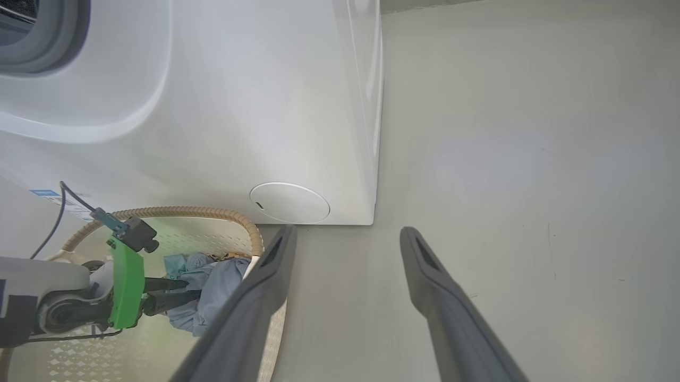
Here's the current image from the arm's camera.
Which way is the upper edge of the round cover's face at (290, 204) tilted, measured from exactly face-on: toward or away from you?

toward me

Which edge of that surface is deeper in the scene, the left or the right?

the left edge

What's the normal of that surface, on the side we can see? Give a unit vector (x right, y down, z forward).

x=-0.11, y=0.81, z=-0.57

